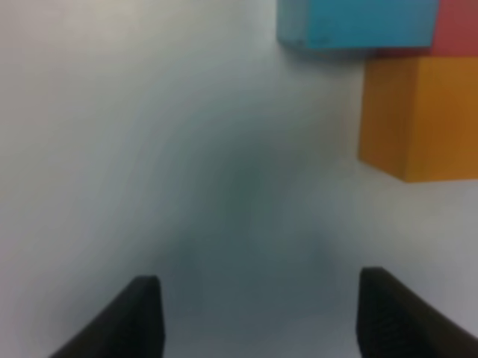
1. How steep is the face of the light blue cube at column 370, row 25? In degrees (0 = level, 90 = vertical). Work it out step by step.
Normal (right, down, forward): x=0.17, y=0.31, z=-0.94
Up: x=0.19, y=0.25, z=-0.95
Result: 4 deg.
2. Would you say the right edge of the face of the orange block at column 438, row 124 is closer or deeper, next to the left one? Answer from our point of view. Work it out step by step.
Normal (right, down, forward): x=0.15, y=0.25, z=-0.96
Result: Deeper.
